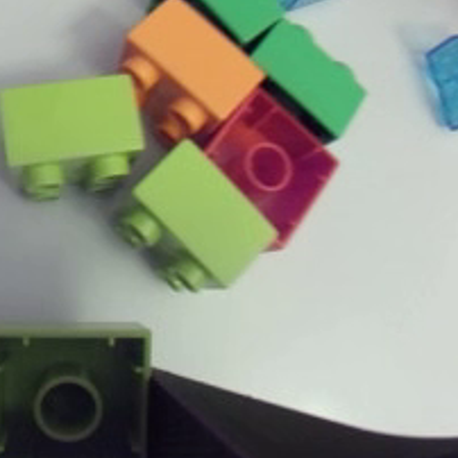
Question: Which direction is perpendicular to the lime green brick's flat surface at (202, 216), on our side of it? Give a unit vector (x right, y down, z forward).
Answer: [0.33, -0.12, -0.94]

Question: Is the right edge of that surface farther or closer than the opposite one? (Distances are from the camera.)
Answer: Farther.

